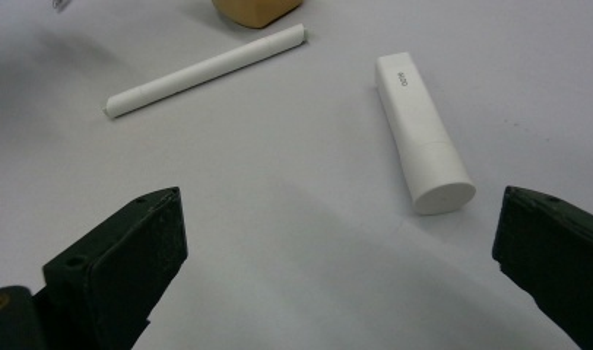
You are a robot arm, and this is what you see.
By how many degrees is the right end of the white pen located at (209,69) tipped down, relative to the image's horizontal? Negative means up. -21
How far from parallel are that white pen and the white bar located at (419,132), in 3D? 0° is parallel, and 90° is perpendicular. 75°
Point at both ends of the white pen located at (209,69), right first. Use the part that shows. (305,32) and (103,110)
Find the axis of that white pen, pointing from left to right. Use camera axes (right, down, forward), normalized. [0.92, -0.38, 0.04]
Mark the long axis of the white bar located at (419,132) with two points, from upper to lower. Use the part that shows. (385,55) and (453,210)
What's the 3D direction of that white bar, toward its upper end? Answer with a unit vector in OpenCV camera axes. [-0.08, -0.80, 0.60]
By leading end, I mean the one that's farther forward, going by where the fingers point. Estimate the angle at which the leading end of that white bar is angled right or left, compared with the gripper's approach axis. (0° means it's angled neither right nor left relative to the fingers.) left by 8°
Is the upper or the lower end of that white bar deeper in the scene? the upper end
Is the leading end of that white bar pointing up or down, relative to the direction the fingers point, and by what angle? up by 36°
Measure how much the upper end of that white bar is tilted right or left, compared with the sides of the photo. left by 23°
